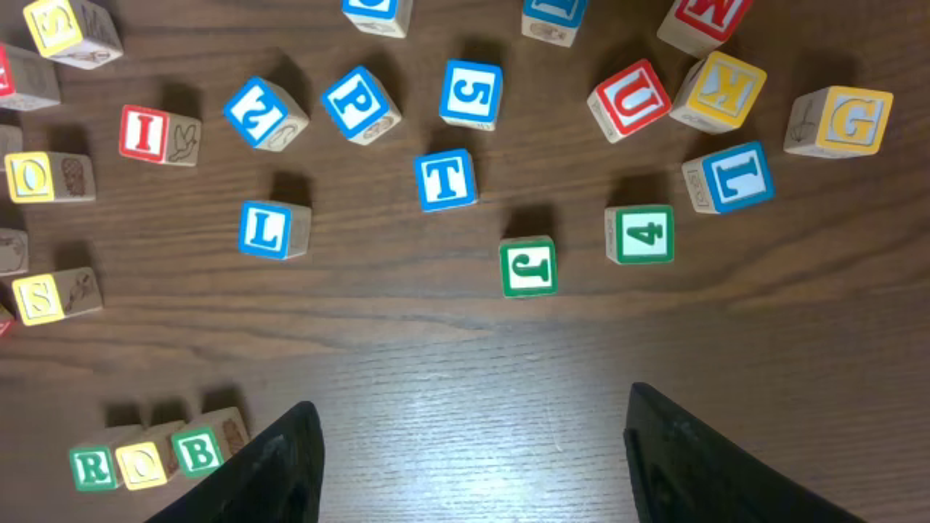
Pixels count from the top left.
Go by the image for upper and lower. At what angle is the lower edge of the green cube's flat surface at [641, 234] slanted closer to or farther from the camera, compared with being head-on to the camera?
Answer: 3° farther
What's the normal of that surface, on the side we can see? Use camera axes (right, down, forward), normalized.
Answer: x=-0.11, y=0.11, z=-0.99
